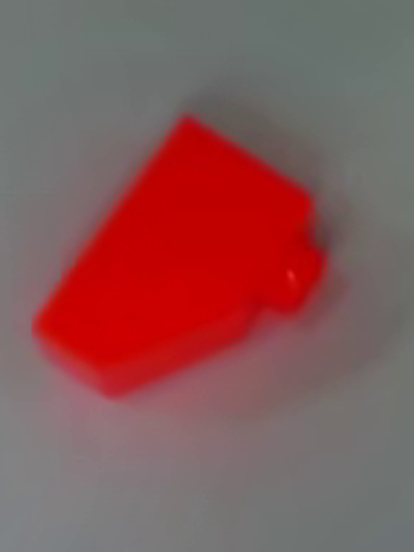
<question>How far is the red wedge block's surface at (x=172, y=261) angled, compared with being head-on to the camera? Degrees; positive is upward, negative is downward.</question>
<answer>15</answer>
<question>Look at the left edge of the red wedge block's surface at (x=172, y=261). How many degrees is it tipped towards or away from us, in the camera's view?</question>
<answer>Away by 2 deg</answer>
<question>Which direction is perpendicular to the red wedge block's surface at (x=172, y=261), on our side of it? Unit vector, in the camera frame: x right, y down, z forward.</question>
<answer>x=-0.02, y=-0.25, z=-0.97</answer>
